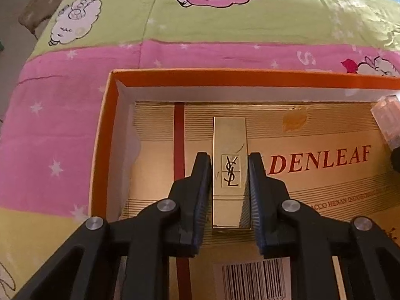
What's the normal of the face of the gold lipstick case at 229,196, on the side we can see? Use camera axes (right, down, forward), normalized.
(-0.05, -0.38, -0.92)
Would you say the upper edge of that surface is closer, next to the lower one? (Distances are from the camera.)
no
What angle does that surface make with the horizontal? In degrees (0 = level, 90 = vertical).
4°
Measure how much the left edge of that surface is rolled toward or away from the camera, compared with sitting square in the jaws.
toward the camera by 3°
